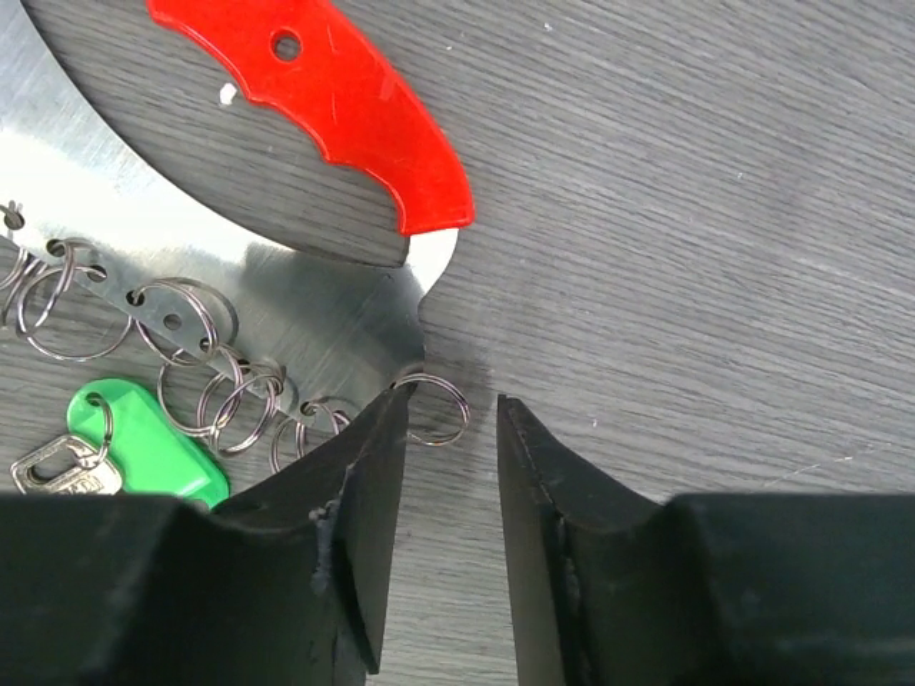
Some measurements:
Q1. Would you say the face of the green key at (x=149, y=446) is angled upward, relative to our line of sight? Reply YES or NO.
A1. NO

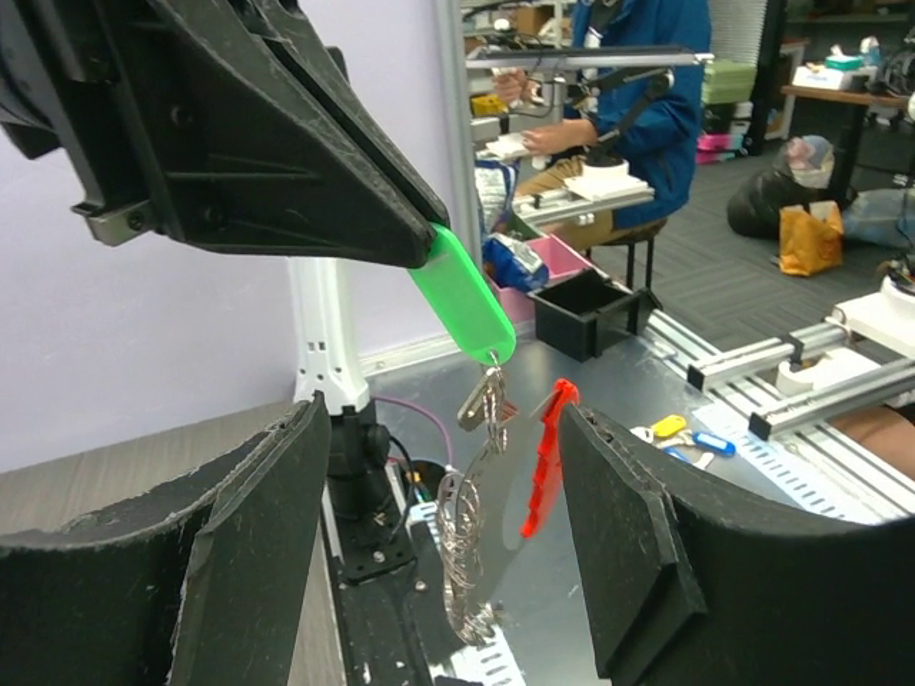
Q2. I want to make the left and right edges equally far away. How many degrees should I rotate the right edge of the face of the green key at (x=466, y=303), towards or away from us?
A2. Turn it 32 deg away from us

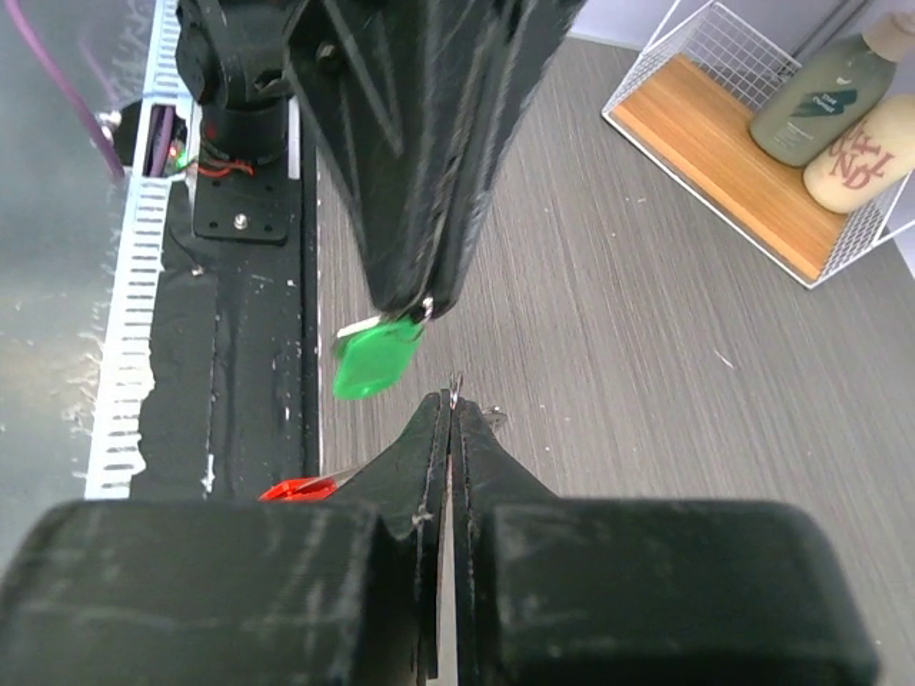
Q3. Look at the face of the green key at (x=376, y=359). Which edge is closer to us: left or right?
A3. The left edge

